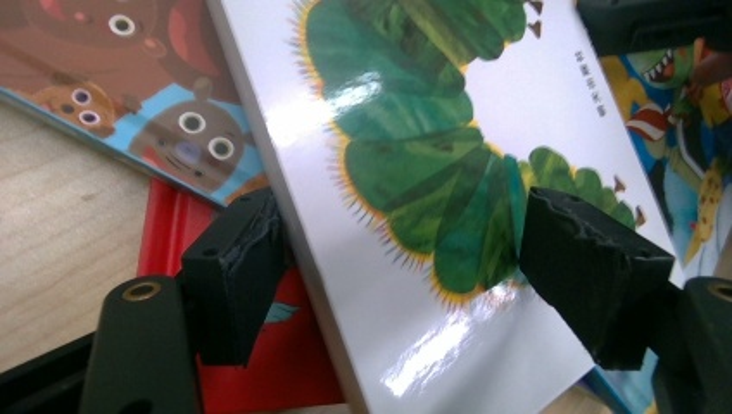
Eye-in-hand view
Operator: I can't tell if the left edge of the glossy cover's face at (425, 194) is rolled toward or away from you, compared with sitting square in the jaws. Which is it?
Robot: toward me
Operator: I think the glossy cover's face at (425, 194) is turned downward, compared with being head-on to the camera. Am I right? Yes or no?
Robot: no
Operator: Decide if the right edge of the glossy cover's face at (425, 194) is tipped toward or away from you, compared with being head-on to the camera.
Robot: away from me
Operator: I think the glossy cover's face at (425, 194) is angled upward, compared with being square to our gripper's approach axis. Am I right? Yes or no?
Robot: yes
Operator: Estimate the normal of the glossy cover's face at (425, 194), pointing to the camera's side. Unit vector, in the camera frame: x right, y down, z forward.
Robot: (0.39, -0.16, -0.91)
